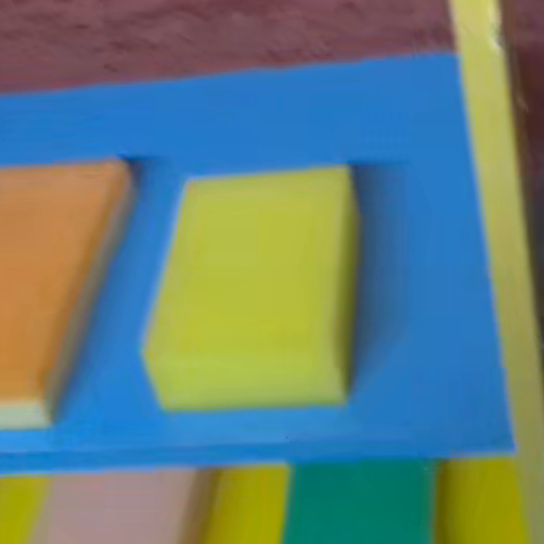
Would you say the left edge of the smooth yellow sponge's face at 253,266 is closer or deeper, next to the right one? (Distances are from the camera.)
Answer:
deeper
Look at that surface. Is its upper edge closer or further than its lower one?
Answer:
further
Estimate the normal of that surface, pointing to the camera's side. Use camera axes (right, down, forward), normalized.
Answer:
x=-0.22, y=-0.65, z=-0.73
